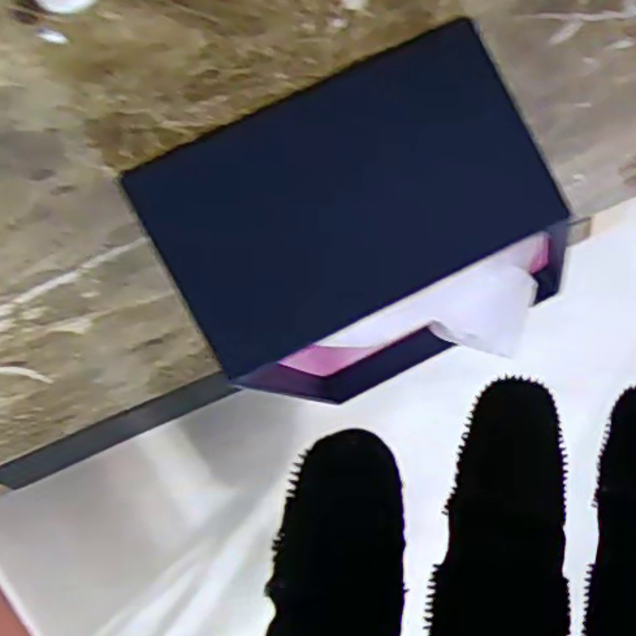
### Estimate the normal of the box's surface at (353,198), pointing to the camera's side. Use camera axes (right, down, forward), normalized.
x=-0.31, y=-0.21, z=-0.93

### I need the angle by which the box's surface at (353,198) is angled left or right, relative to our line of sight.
left by 16°

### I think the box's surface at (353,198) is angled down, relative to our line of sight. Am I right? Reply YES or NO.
NO

